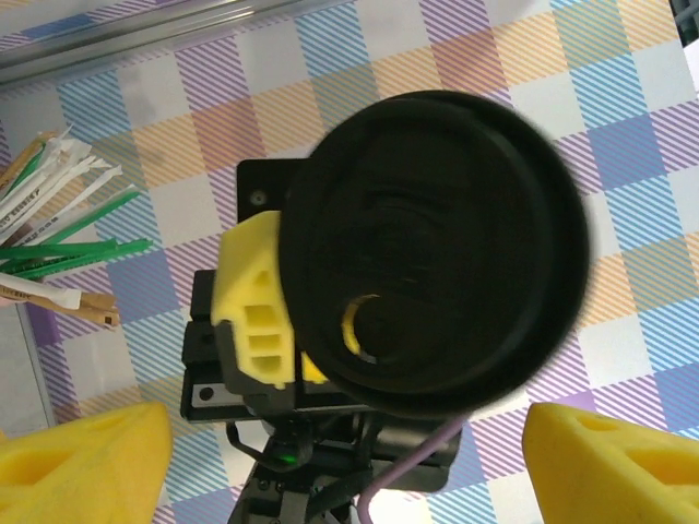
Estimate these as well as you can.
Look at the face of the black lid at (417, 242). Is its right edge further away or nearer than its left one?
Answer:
Nearer
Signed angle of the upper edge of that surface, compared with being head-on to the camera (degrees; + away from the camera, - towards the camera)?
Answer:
-4
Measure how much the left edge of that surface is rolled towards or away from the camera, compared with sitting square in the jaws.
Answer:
26 deg away
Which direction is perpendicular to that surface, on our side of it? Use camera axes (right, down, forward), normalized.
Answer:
(-0.43, 0.11, -0.90)
